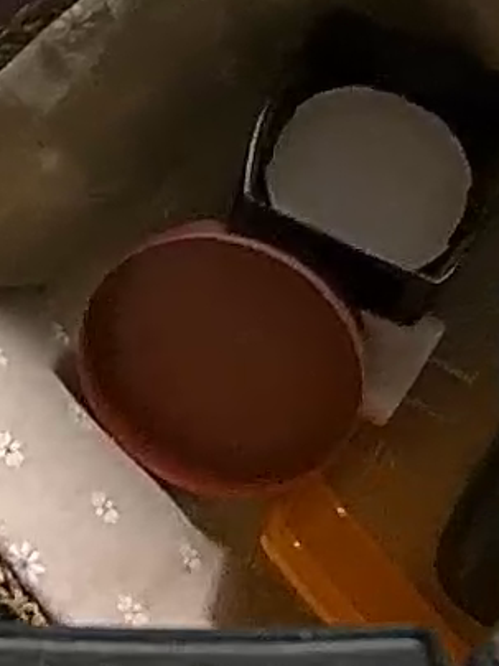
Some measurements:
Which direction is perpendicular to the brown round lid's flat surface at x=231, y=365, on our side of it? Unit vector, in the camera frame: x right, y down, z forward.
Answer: (-0.20, 0.34, -0.92)
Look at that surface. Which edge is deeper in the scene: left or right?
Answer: left
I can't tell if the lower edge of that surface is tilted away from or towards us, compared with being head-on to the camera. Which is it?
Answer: away
